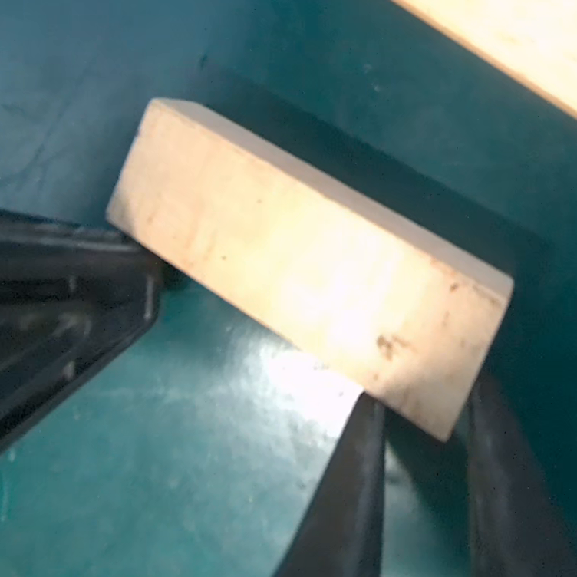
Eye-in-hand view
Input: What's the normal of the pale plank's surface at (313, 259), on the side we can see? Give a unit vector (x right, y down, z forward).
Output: [-0.45, 0.22, -0.87]
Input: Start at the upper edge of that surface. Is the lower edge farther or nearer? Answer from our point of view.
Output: farther
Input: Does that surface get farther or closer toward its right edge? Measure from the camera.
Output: closer
